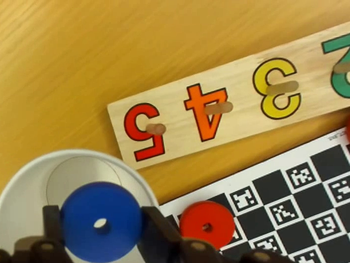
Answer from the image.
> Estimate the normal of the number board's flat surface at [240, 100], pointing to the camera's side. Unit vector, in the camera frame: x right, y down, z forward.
[0.17, 0.06, -0.98]
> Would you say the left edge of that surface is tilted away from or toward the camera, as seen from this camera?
Toward
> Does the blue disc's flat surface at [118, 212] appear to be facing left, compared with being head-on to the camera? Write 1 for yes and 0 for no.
0
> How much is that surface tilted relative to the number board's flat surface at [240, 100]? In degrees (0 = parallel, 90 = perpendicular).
7 degrees
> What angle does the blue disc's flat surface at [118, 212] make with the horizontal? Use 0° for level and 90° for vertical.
7 degrees
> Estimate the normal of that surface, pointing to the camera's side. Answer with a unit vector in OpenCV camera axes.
[0.28, 0.02, -0.96]
